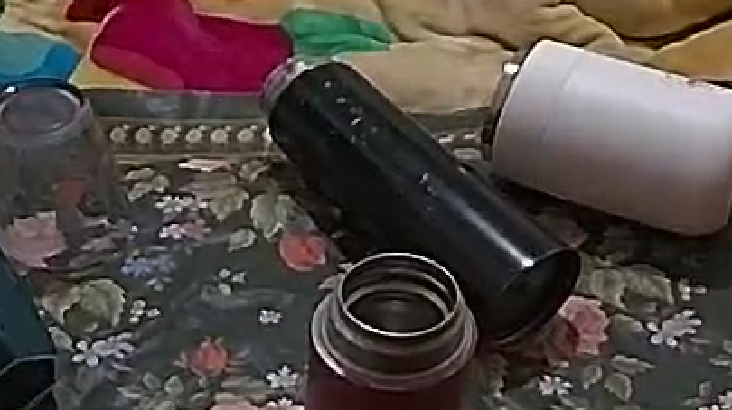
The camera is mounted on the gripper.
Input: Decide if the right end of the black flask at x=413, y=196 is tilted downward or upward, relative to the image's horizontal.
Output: downward
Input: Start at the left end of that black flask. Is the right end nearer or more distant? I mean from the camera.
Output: nearer
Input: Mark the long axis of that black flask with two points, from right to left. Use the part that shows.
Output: x=561, y=302 and x=269, y=82
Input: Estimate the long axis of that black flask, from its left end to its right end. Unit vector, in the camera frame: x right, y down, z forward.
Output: [0.61, 0.52, -0.59]
